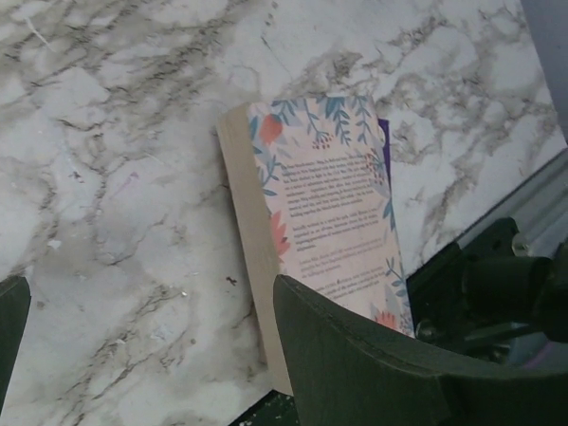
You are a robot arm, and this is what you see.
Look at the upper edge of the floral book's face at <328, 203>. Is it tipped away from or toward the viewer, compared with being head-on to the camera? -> away
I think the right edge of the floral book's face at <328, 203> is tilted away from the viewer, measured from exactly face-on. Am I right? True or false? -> true
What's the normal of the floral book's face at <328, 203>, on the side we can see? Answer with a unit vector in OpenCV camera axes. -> [0.66, -0.10, -0.75]
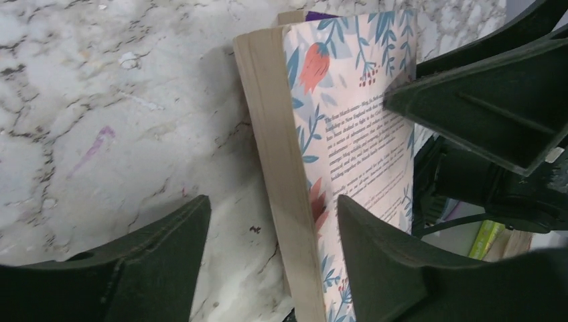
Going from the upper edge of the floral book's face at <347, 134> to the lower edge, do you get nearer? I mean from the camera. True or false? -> false
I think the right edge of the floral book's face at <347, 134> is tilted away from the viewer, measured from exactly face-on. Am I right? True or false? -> true
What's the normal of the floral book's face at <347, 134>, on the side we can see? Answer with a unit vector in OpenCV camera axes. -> [0.68, 0.18, -0.71]
